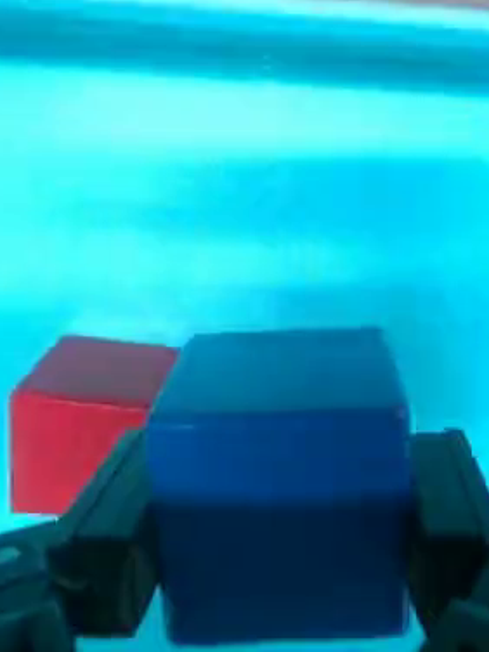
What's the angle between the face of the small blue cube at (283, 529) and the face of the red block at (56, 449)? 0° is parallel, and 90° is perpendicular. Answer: 3°
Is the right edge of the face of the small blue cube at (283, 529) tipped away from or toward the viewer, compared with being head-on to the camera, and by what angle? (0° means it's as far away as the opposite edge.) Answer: 3° toward
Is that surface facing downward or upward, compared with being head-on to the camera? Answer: Down
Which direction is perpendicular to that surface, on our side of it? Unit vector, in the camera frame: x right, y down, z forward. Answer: x=-0.11, y=0.35, z=-0.93
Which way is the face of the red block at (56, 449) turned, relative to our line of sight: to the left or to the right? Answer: Left
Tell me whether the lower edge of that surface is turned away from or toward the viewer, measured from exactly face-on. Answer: Away
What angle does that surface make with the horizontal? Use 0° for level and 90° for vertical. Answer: 5°
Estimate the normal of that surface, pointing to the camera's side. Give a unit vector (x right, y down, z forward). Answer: x=-0.16, y=0.36, z=-0.92
